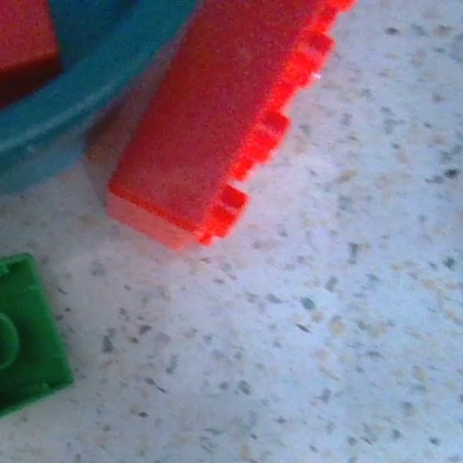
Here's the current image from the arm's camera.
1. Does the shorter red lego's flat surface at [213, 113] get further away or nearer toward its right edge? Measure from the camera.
further away
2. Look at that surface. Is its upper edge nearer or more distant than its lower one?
more distant
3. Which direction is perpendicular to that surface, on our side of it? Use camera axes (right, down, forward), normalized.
(0.20, -0.11, -0.97)
